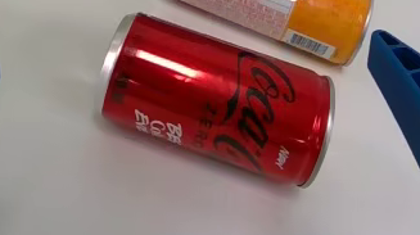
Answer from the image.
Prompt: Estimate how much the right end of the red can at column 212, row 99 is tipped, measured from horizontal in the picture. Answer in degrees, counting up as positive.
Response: -20

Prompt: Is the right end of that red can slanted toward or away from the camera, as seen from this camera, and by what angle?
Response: 3° away

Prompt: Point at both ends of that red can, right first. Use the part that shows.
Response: column 327, row 142 and column 104, row 59

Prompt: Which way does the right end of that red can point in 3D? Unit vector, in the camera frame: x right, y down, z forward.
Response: [0.94, 0.32, 0.06]

